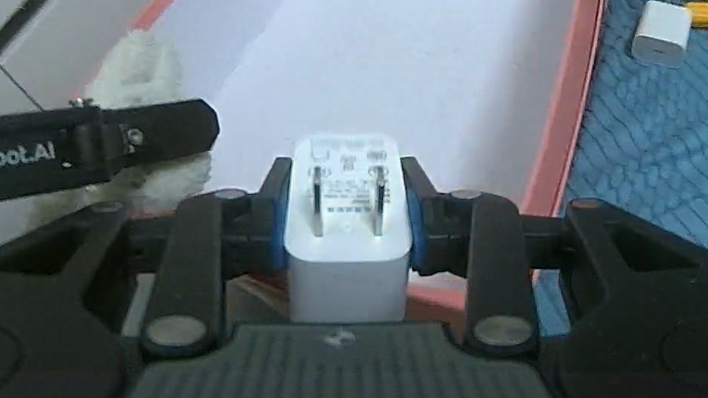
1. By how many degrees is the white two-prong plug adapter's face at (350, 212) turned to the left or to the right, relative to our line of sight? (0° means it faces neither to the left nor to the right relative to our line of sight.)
left by 1°
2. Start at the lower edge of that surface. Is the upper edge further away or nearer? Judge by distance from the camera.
further away
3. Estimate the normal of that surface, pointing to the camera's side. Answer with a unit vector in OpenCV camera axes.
x=-0.01, y=-0.64, z=-0.77
